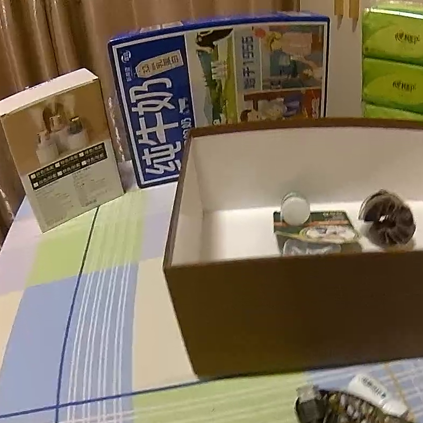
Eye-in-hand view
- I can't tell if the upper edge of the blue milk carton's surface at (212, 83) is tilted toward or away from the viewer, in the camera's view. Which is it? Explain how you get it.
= Normal (right, down, forward): [0.15, 0.53, -0.83]
Result: toward
